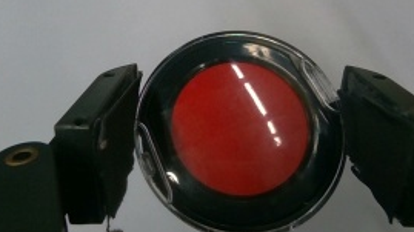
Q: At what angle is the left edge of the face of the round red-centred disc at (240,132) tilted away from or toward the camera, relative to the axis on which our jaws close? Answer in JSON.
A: {"direction": "away", "degrees": 3}
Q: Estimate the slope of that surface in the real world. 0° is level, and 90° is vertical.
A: 5 degrees.
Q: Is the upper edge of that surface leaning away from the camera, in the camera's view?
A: Yes.
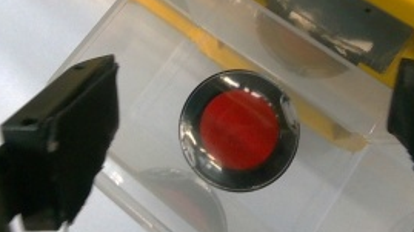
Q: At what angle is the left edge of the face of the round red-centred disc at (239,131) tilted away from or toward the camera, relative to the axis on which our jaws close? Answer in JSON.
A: {"direction": "away", "degrees": 6}
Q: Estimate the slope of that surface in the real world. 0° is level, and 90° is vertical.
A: 4 degrees.
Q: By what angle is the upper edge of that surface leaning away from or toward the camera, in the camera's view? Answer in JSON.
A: {"direction": "away", "degrees": 2}
